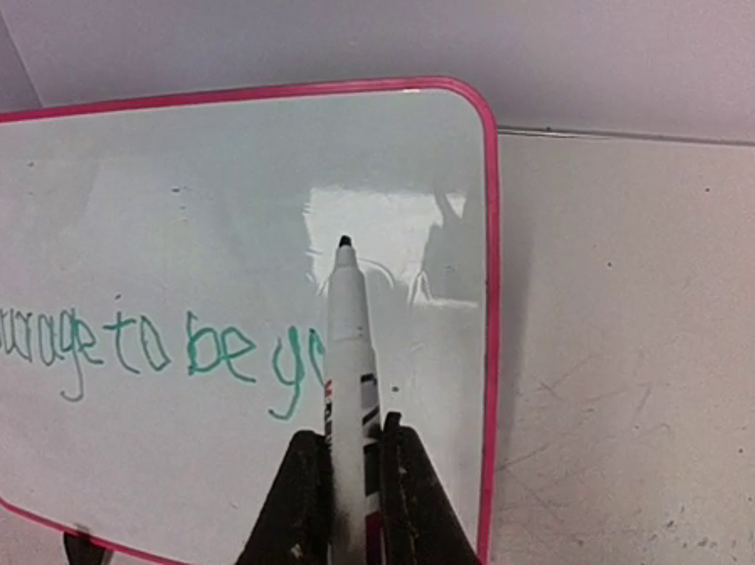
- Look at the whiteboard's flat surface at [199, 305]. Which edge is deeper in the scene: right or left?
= the left edge
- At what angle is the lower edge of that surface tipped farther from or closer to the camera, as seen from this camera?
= farther from the camera by 15 deg
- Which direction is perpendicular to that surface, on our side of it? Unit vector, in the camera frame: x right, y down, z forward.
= (-0.19, 0.20, -0.96)
